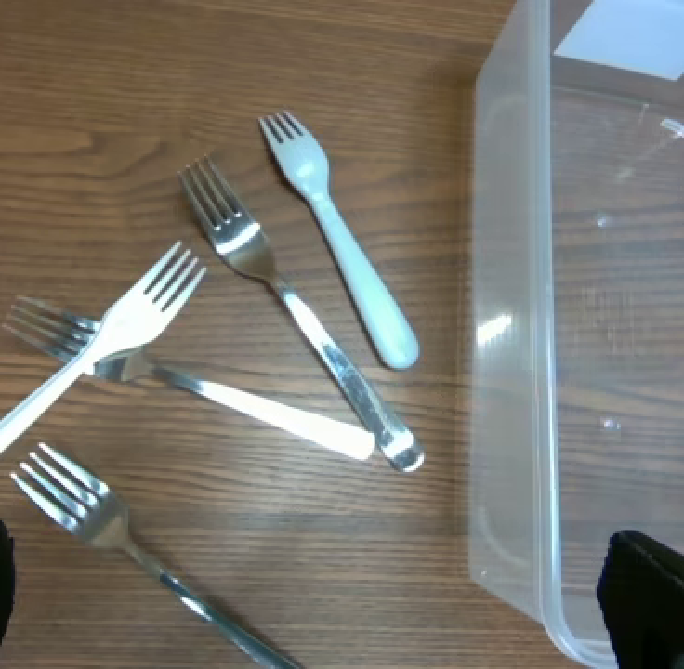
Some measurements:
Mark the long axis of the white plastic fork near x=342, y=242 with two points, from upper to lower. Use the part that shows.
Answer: x=274, y=111 and x=408, y=367
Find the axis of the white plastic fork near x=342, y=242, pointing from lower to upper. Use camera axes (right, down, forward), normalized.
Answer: [-0.45, -0.89, 0.10]
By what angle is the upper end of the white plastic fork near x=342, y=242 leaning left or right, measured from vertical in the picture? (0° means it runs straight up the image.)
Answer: left by 27 degrees
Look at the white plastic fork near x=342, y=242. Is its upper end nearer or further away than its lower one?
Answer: further away
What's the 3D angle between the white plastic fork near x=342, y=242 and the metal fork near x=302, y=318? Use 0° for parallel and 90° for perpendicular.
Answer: 12 degrees
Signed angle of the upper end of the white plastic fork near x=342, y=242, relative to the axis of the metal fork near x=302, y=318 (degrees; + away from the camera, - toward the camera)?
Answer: 4
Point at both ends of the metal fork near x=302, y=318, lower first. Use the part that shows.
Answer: x=418, y=466 and x=185, y=167
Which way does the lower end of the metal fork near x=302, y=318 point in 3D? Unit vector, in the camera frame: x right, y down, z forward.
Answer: [0.62, 0.79, -0.04]
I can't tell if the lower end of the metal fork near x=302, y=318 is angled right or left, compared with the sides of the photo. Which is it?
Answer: right
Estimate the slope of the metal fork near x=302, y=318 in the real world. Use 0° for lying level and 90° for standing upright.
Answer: 2 degrees
